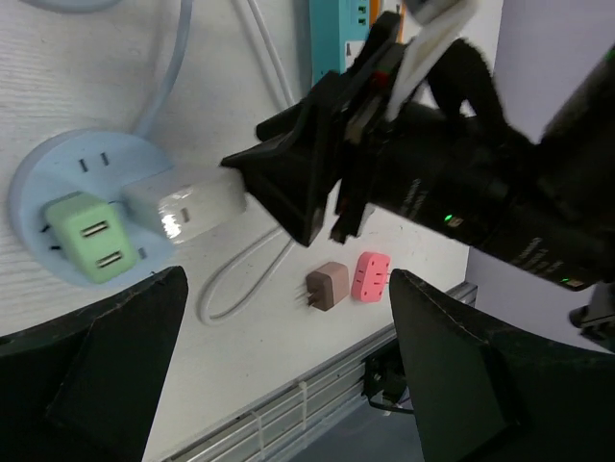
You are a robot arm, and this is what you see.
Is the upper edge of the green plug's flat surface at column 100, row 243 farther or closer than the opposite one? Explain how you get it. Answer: Normal (right, down, forward): (0.71, 0.12, -0.69)
Result: Closer.
